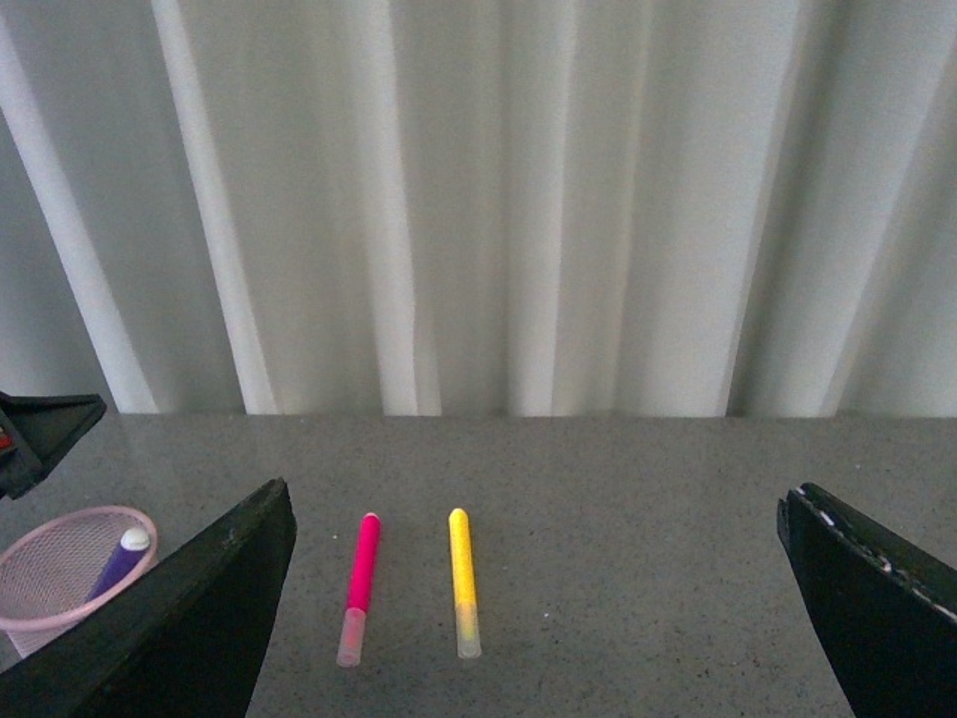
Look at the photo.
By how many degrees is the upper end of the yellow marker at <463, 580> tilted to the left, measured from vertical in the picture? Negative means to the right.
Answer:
5
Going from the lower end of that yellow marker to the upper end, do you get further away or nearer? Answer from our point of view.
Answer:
further away
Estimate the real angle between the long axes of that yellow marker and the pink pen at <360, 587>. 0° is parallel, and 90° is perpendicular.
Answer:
4 degrees
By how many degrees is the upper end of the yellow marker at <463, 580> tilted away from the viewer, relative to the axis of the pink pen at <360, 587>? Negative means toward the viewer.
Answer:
-1
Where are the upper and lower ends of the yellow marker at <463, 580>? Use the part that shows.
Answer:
<457, 509> and <469, 658>
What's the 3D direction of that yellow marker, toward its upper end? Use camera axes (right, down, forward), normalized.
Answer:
x=-0.09, y=-0.52, z=0.85
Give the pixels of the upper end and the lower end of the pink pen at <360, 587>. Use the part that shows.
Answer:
<373, 513> and <346, 666>
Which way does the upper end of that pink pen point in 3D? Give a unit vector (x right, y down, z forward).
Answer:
x=-0.02, y=-0.50, z=0.86
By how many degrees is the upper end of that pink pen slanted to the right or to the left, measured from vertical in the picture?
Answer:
right by 10 degrees
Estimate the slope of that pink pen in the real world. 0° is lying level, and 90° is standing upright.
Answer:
3 degrees
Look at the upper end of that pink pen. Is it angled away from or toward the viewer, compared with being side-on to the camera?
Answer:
away
